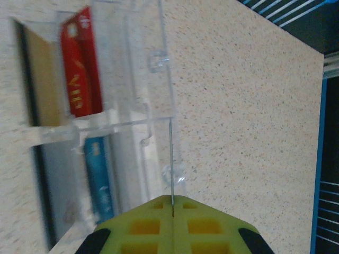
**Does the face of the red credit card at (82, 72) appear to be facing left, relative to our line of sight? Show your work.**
Normal (right, down, forward): [-0.50, 0.11, -0.86]
Result: yes

